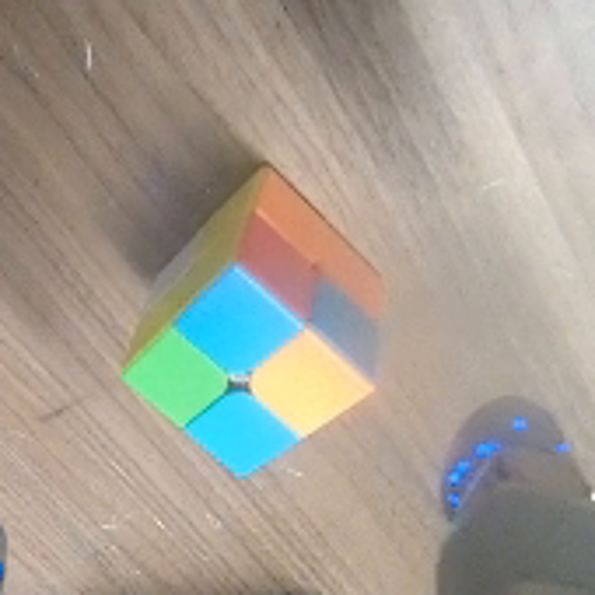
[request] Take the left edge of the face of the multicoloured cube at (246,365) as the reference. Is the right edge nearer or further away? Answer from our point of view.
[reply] nearer
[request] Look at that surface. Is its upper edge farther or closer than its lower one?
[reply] closer
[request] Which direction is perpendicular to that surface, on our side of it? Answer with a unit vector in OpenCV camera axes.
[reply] [-0.09, 0.52, -0.85]
